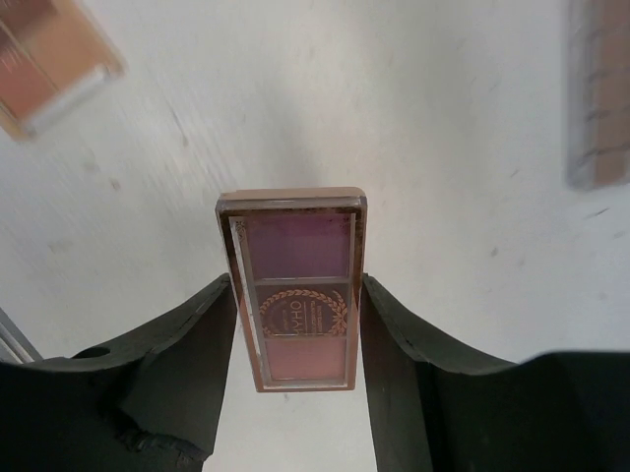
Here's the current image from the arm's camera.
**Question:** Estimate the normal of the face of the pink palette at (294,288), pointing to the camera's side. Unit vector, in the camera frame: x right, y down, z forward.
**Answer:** x=0.00, y=0.57, z=-0.82

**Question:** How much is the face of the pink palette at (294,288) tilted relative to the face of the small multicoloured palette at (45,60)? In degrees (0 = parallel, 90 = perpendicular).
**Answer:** 16 deg

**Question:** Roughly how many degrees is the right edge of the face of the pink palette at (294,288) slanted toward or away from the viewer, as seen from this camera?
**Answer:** Toward the viewer by 3 deg

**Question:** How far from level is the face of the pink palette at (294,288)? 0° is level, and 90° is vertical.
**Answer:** 16 deg

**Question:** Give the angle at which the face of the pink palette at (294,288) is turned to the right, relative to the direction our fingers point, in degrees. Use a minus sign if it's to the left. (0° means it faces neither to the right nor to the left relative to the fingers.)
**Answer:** 1

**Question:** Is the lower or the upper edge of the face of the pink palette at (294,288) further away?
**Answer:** The lower edge

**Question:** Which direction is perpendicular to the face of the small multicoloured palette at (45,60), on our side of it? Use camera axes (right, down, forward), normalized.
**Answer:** x=0.11, y=0.34, z=-0.93

